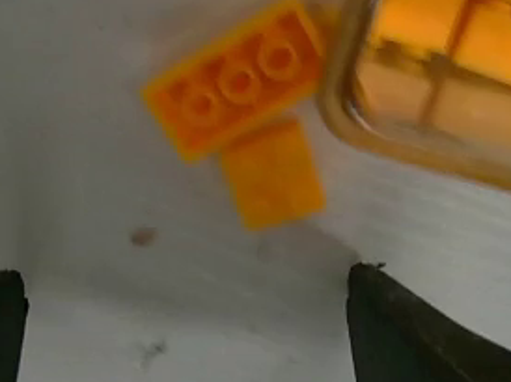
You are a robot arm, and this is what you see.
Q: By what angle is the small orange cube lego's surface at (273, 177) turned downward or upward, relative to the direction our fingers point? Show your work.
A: Normal (right, down, forward): x=-0.02, y=0.36, z=-0.93
Fingers: x=-0.04, y=-0.77, z=0.64
Result: 29° up
